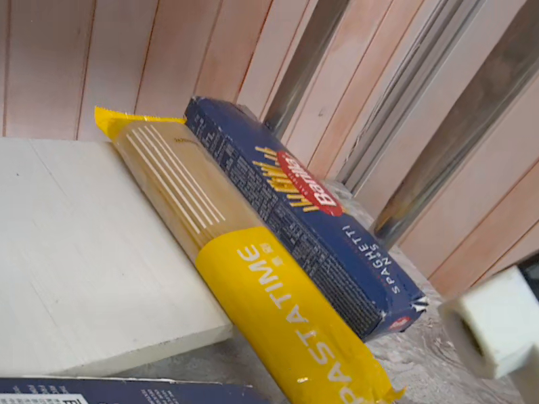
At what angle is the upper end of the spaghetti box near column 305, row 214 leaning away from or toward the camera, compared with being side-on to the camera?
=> away from the camera by 30 degrees
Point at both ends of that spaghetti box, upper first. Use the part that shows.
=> column 196, row 92 and column 406, row 328
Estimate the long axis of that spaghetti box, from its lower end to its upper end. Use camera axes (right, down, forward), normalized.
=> x=-0.60, y=-0.60, z=0.52
